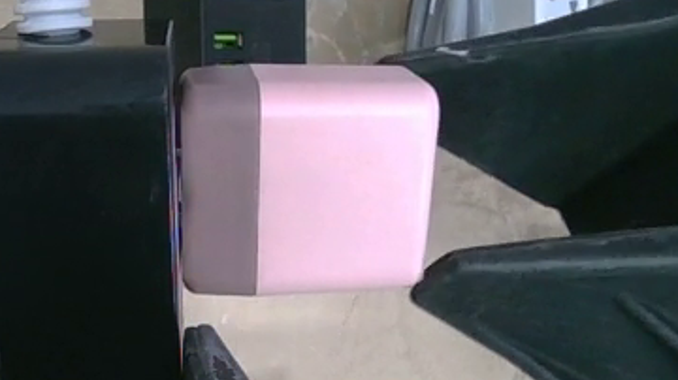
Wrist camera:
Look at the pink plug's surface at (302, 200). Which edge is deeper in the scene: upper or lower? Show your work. Normal (right, down, forward): (0.26, 0.28, -0.92)
Result: Lower.
